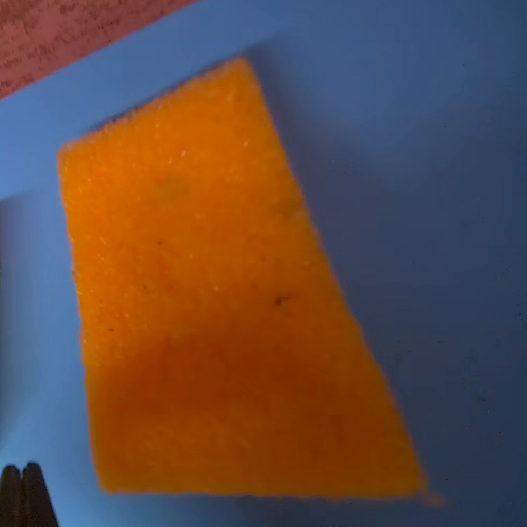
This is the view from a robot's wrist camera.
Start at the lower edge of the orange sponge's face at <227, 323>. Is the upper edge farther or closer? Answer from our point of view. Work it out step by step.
Normal (right, down, forward): (-0.04, -0.33, -0.94)
Result: Farther.
